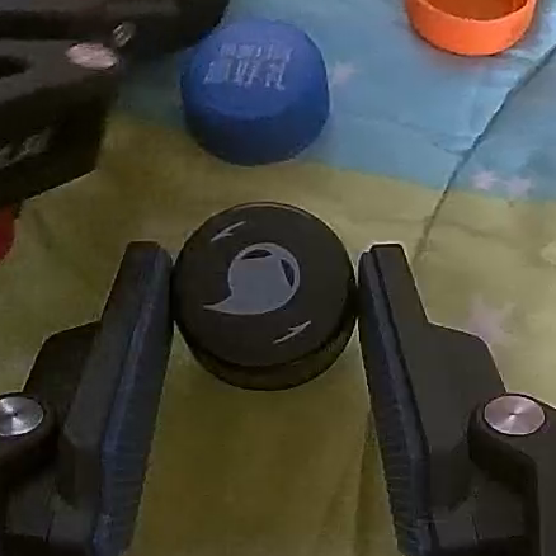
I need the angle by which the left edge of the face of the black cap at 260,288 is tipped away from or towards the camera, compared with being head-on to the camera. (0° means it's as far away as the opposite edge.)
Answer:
away from the camera by 3 deg
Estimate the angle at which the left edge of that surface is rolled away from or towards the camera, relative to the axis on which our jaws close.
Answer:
away from the camera by 3 deg
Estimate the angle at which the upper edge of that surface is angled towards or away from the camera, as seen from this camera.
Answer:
away from the camera by 18 deg
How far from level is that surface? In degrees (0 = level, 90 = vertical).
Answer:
4 deg
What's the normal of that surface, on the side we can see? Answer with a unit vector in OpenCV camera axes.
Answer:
(-0.04, -0.32, -0.95)
